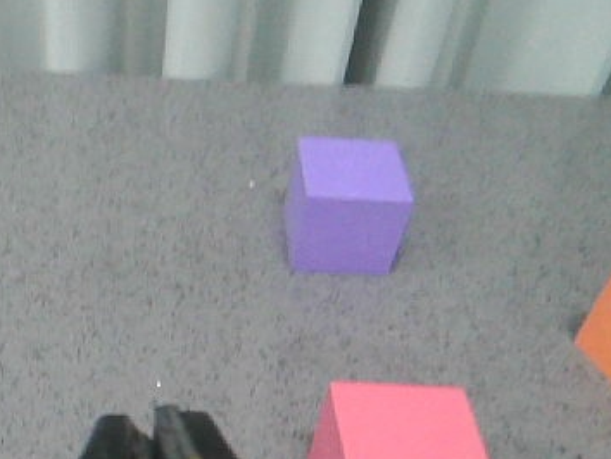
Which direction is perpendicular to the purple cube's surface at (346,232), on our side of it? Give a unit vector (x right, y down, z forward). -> (0.09, 0.66, -0.75)
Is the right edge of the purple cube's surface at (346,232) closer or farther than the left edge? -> Farther.
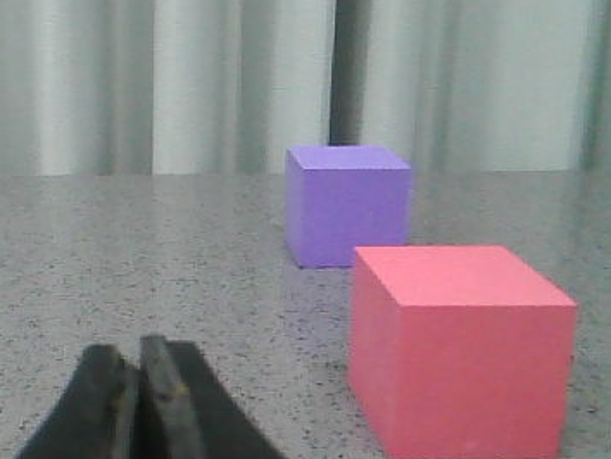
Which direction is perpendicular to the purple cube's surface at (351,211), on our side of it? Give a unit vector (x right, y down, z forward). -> (0.17, 0.33, -0.93)
